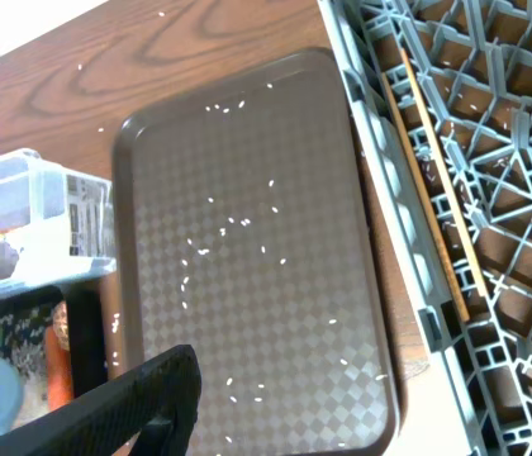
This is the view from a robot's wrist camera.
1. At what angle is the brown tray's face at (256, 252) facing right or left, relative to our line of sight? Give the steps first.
Normal (right, down, forward): x=-0.56, y=-0.11, z=-0.82
Result: Left by 35 deg.
